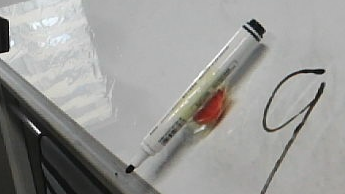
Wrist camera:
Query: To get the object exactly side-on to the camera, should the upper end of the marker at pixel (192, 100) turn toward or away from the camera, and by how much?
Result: turn it 4° away from the camera
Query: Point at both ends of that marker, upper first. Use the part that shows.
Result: (261, 25) and (126, 172)
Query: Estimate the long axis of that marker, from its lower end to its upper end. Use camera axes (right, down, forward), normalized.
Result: x=0.67, y=-0.74, z=-0.09
